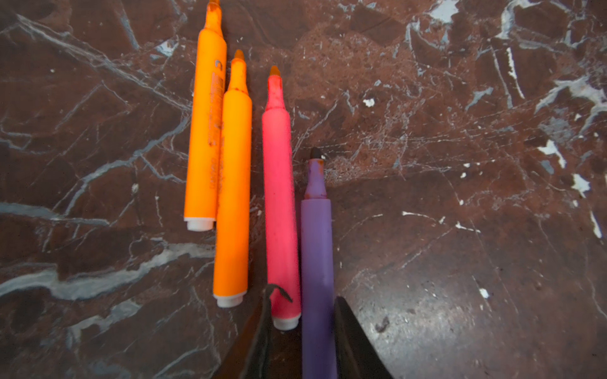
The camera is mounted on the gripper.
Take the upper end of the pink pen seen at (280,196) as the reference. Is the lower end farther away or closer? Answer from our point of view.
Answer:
closer
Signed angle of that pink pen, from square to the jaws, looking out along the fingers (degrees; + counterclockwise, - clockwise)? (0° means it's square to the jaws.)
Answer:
4
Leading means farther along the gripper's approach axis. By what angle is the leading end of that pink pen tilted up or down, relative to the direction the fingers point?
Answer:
55° up
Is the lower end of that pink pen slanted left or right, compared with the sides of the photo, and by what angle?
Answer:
3° right
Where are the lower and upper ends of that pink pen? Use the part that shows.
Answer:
(286,330) and (273,66)
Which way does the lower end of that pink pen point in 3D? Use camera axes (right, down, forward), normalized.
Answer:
[0.07, 0.99, -0.15]
